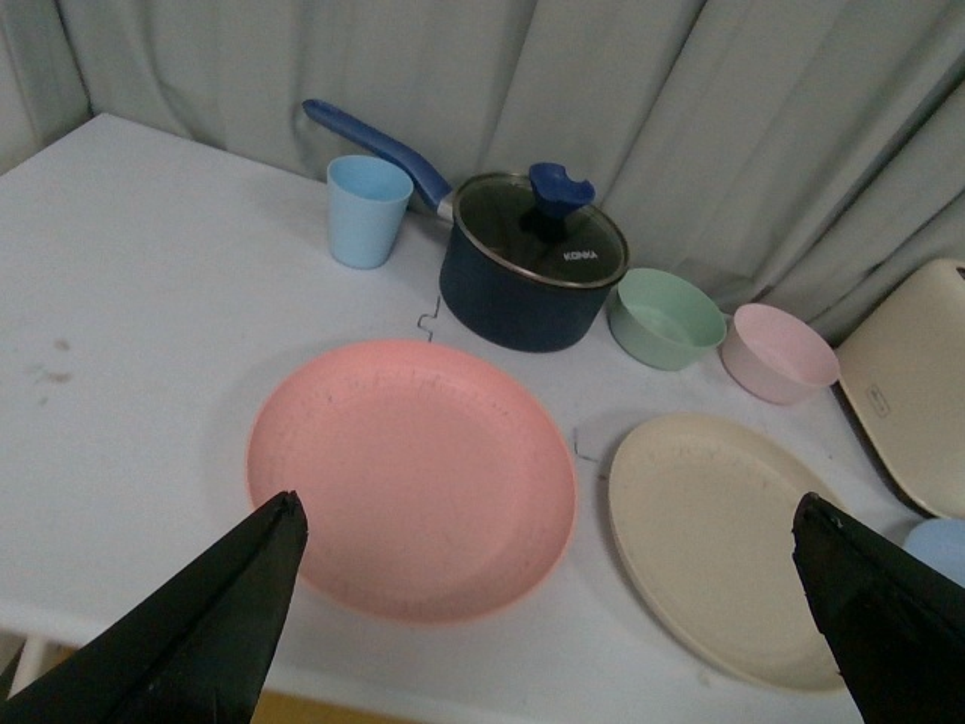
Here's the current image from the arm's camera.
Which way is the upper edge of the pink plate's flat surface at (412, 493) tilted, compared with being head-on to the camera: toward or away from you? away from me
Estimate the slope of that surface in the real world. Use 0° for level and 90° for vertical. 1°
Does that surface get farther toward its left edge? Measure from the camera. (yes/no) no
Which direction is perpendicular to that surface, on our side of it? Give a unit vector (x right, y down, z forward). x=0.28, y=-0.67, z=-0.69
